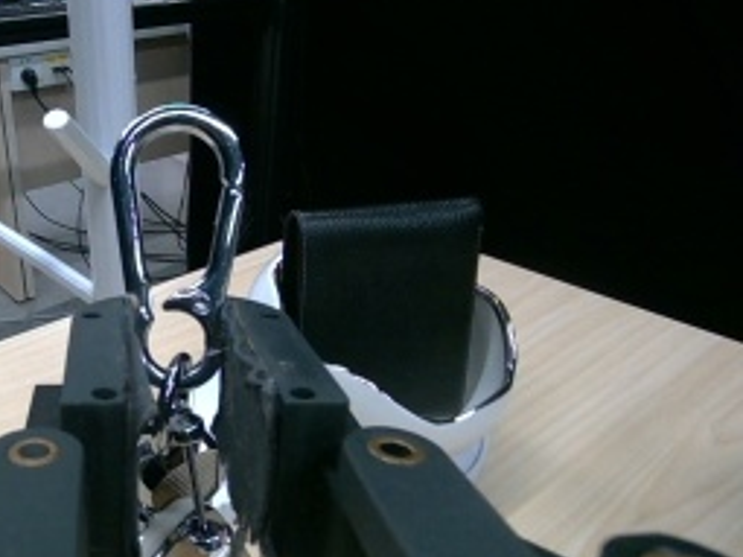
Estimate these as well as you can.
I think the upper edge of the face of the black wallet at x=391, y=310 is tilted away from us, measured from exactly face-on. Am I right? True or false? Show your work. Normal (right, down, forward): (0.47, 0.22, -0.86)
Result: false
